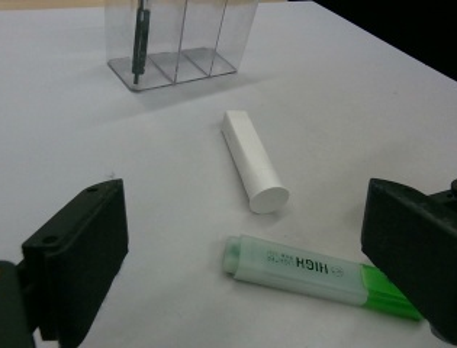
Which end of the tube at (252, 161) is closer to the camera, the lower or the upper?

The lower end

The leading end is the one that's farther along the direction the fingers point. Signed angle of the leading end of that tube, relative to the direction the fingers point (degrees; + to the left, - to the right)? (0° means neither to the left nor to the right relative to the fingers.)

16

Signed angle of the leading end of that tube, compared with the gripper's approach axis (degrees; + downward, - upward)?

-29

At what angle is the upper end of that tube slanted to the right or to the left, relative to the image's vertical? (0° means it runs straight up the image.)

24 degrees to the left

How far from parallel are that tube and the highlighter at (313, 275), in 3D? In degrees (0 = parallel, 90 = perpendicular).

68 degrees

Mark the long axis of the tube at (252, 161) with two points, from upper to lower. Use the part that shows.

(228, 110) and (275, 212)

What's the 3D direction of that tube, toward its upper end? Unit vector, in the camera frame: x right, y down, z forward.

[-0.26, -0.70, 0.67]

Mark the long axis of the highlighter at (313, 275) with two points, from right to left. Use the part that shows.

(423, 303) and (223, 252)

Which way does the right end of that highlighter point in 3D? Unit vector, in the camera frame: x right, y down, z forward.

[0.96, 0.26, 0.07]

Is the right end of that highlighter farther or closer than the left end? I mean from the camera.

Farther

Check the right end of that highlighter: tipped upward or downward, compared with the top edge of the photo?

Downward

